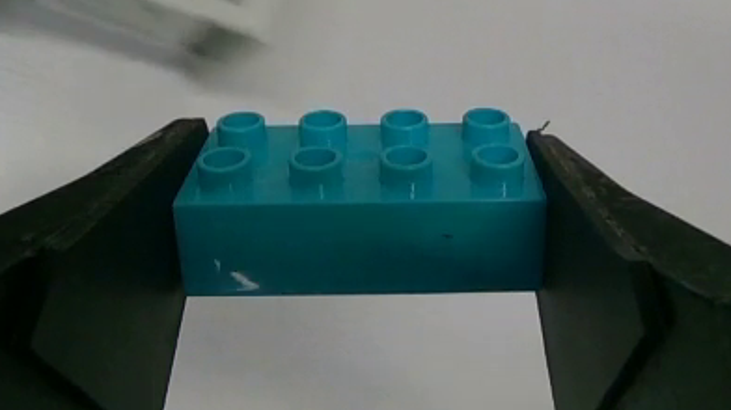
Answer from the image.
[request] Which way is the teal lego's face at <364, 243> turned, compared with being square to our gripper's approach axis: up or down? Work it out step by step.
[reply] Normal (right, down, forward): x=-0.01, y=0.47, z=-0.88
Fingers: x=0.03, y=-0.88, z=0.48
Result: up
